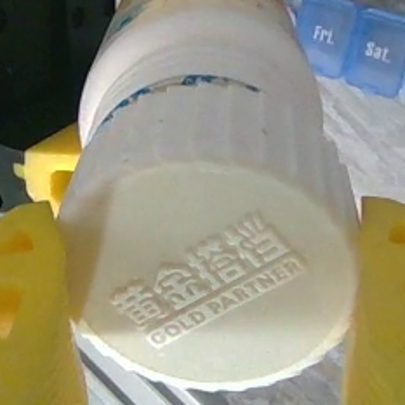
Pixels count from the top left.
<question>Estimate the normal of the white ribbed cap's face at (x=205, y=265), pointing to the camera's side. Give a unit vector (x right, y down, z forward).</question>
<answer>[-0.12, 0.59, -0.80]</answer>
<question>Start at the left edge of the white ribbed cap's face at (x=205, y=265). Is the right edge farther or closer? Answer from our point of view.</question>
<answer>Closer</answer>
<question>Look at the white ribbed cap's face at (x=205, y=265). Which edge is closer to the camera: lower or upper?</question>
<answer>Upper</answer>
